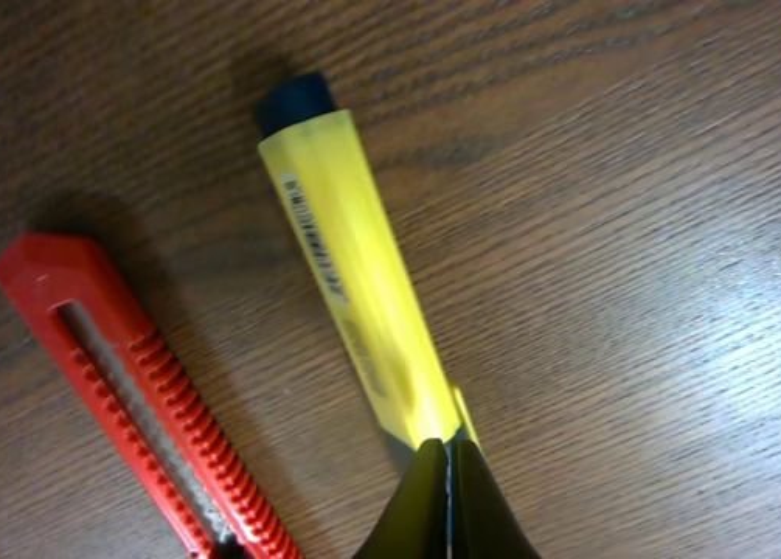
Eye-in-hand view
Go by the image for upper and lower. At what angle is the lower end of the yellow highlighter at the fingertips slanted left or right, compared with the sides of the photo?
Right by 21°
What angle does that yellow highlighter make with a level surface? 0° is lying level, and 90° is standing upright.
2°
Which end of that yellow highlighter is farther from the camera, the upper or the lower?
Lower
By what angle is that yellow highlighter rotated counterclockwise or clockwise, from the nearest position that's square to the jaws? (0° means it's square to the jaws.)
Counterclockwise by 18°
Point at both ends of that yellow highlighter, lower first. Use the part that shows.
(435, 461) and (286, 81)
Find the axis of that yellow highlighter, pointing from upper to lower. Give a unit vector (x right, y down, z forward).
(0.33, 0.90, 0.29)
